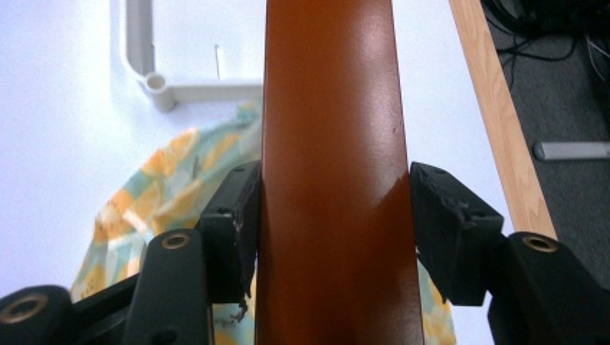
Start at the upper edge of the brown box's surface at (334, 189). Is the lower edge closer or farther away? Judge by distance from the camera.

Closer

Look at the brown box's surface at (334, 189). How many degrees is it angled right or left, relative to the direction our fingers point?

Left by 1°

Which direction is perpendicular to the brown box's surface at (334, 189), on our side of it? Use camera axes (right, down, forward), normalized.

[0.00, -0.26, -0.97]

